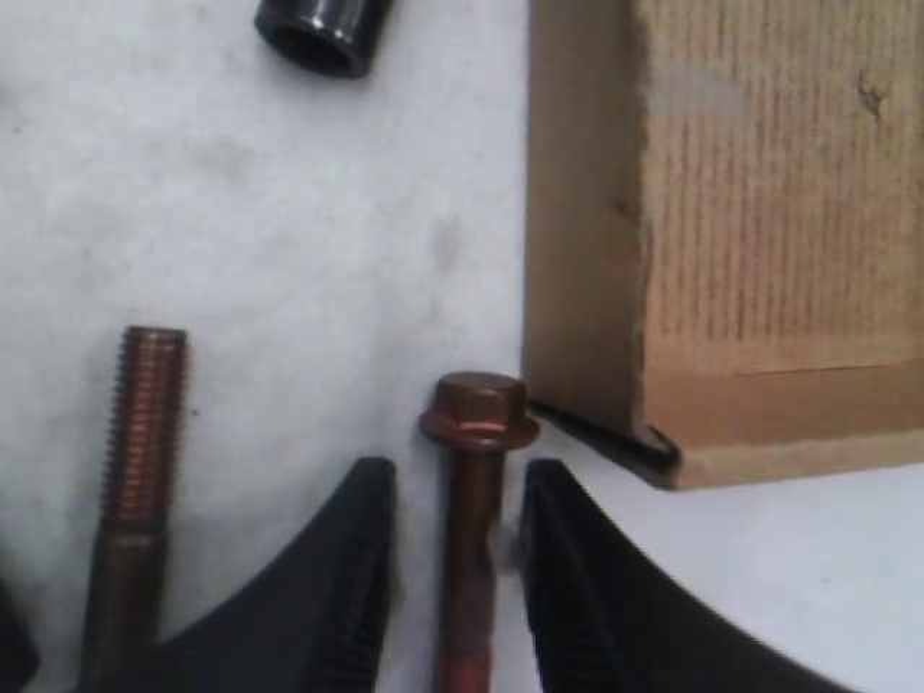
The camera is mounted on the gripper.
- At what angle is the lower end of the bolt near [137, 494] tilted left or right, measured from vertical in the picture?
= 7 degrees left
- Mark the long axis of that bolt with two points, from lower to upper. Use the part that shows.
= [115, 680] and [156, 328]
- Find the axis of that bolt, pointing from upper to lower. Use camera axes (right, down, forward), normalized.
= x=-0.09, y=1.00, z=-0.01
